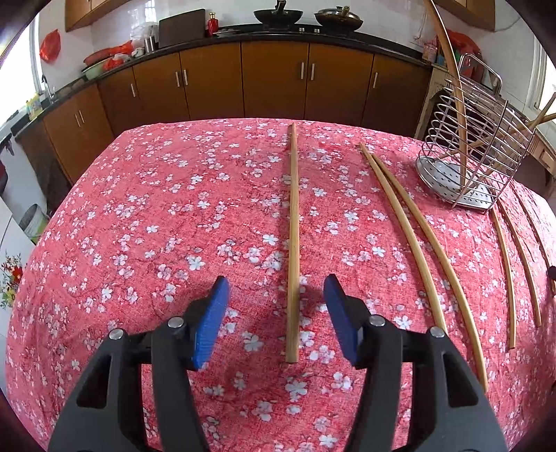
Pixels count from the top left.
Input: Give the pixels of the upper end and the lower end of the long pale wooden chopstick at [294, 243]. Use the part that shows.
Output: [293, 122] and [291, 362]
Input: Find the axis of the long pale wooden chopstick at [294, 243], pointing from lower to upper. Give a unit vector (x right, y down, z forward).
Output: x=0.05, y=-0.78, z=0.62
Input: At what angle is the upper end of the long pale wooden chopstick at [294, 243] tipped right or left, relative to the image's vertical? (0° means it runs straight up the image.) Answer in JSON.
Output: {"direction": "none", "degrees": 0}
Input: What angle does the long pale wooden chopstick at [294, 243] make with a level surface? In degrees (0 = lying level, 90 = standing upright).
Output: 0°.
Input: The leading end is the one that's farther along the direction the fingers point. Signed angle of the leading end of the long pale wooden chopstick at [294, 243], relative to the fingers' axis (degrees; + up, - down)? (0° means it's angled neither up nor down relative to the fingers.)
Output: 36
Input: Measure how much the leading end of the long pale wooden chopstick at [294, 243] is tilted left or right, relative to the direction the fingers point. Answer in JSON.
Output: {"direction": "right", "degrees": 4}
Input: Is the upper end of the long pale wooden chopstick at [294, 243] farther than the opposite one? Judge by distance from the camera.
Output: Yes.
